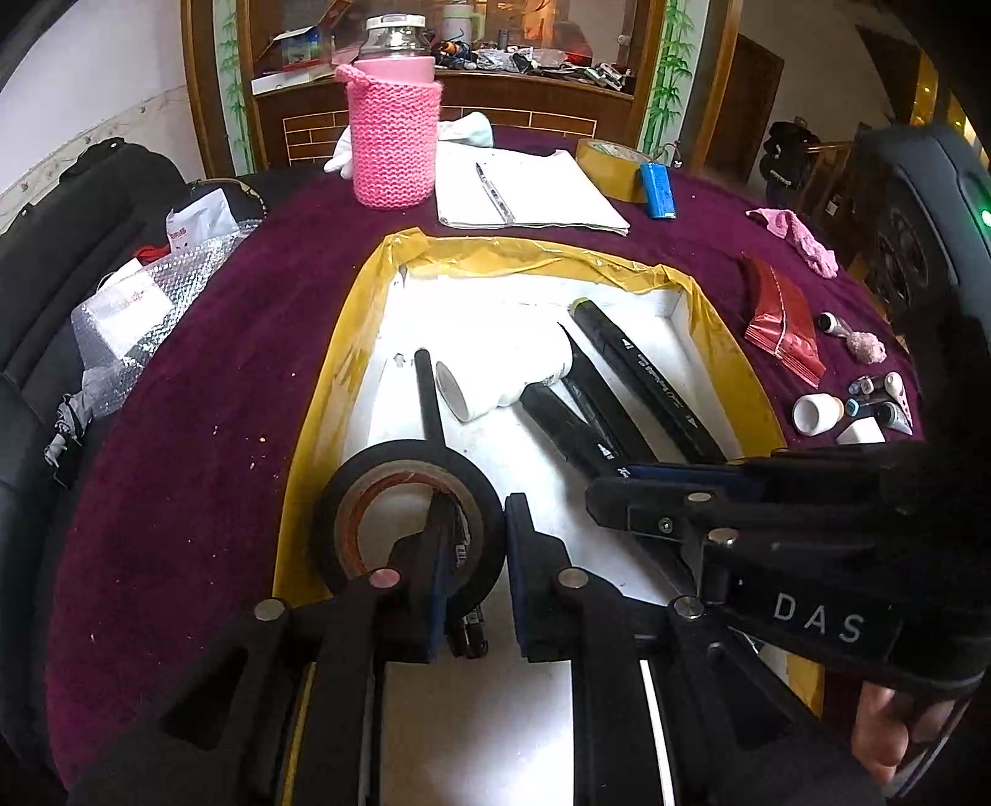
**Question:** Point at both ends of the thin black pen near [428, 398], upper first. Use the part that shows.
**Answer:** [421, 349] and [435, 448]

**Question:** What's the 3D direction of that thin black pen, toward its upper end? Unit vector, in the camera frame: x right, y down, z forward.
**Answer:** x=-0.21, y=-0.80, z=0.56

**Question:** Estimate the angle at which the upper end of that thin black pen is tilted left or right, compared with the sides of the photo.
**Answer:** 8° left.

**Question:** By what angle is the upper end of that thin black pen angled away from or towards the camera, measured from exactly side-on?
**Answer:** 37° away from the camera.

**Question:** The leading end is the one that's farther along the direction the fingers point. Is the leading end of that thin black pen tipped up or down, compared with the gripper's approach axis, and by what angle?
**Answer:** 40° up.

